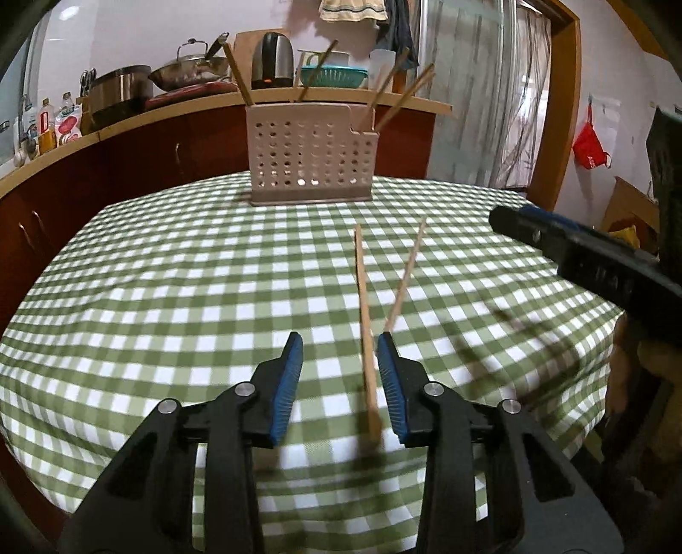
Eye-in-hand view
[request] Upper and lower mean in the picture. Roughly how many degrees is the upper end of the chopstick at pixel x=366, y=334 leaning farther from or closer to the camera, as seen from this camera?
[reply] 47° farther
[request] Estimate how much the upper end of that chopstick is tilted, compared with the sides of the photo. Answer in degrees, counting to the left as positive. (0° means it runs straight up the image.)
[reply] 5
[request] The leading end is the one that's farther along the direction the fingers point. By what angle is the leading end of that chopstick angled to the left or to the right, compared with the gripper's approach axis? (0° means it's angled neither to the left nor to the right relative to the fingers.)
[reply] 0°
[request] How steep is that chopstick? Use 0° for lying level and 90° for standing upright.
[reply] 1°
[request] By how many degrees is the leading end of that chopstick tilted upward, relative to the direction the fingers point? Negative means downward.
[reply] 23
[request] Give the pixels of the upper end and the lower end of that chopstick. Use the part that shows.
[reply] x=356, y=224 and x=374, y=443
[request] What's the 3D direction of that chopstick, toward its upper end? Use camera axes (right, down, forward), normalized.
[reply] x=0.00, y=-0.63, z=0.77
